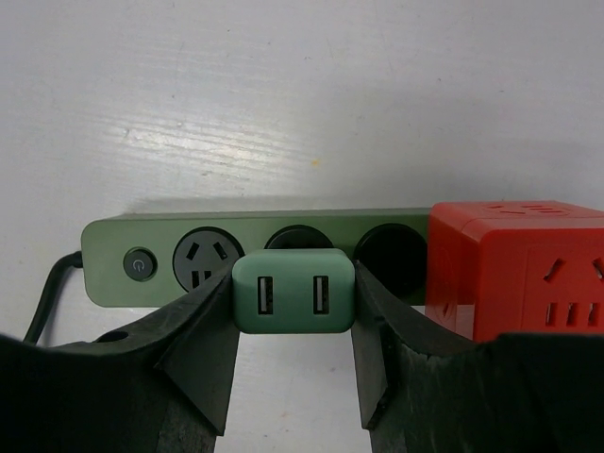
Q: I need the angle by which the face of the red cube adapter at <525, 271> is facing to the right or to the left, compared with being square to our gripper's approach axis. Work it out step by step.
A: Normal (right, down, forward): [-0.08, 0.09, -0.99]
Fingers: [0.02, -0.77, 0.64]
Result: 4 deg left.
